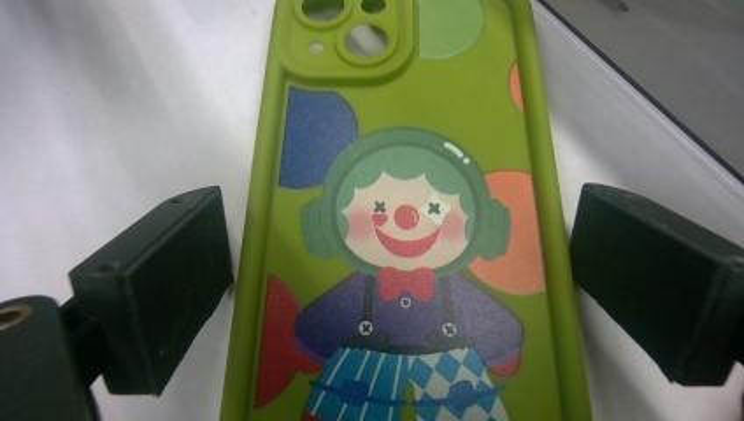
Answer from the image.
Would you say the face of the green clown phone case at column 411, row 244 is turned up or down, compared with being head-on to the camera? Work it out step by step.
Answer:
Normal (right, down, forward): [-0.02, -0.33, -0.94]
Result: up
